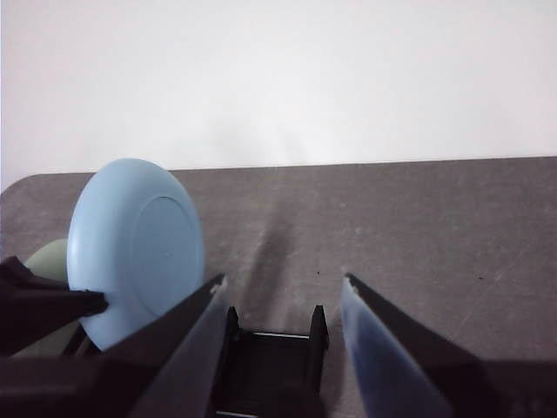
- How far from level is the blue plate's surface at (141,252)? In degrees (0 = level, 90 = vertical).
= 84 degrees
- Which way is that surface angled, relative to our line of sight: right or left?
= Right
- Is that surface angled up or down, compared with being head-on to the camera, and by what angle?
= 2 degrees up
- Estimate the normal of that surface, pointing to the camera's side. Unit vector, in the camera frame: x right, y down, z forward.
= (0.94, -0.08, -0.33)
